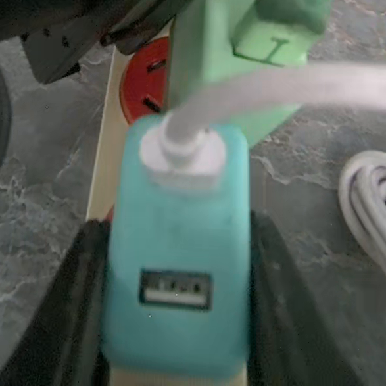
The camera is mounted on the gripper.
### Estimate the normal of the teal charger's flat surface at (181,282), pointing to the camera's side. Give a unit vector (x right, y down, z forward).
x=-0.02, y=0.02, z=-1.00

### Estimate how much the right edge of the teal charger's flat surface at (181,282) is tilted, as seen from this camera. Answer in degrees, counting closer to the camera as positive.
2

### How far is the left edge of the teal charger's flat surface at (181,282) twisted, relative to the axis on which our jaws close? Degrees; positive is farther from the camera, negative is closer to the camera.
3

